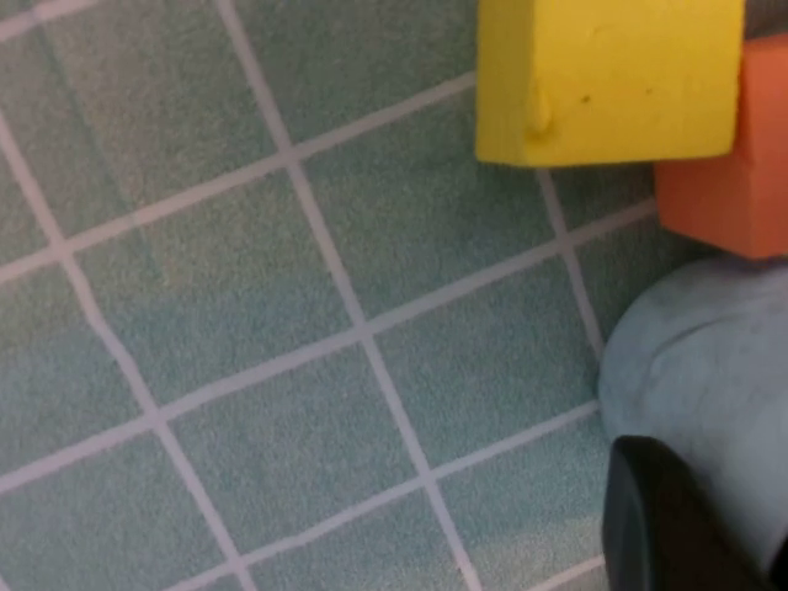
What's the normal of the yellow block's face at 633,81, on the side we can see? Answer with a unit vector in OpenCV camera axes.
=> (0.11, 0.24, -0.97)
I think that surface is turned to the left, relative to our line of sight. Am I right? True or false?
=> false
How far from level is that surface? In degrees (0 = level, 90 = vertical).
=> 3 deg
